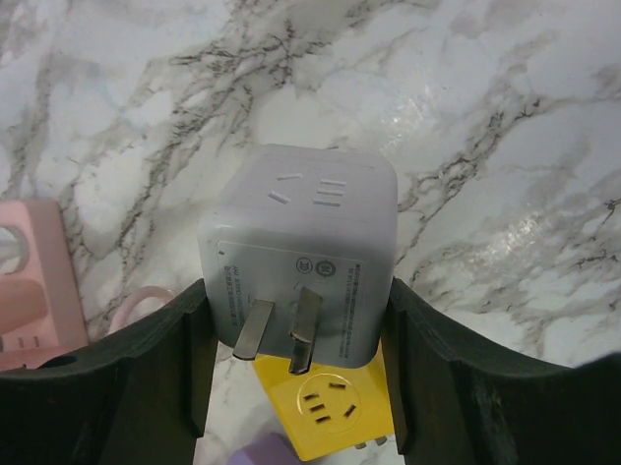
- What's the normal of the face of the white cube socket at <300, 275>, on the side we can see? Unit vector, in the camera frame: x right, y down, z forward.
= (-0.17, 0.50, -0.85)
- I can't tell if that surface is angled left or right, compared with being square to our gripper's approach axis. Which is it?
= left
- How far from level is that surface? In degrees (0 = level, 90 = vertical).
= 22°
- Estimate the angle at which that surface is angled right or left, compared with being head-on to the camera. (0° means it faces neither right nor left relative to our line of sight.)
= 13° left
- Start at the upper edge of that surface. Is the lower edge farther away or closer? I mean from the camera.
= farther away
